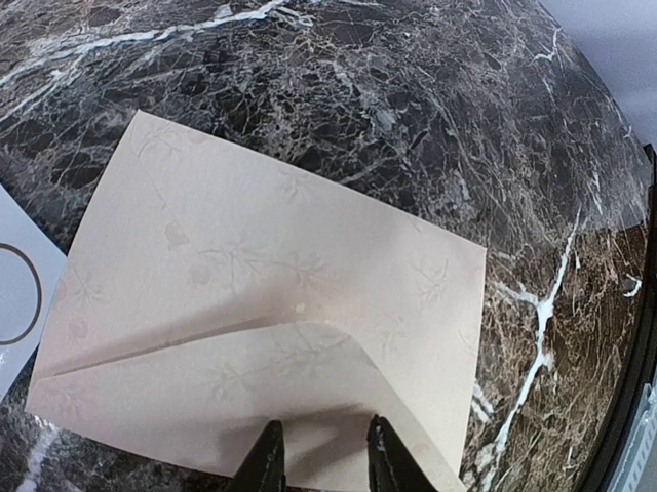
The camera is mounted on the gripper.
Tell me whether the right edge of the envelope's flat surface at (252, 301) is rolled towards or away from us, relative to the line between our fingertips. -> Away from us
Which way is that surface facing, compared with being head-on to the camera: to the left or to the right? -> To the right
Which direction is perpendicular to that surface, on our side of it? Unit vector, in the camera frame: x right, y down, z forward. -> x=0.37, y=-0.28, z=-0.89
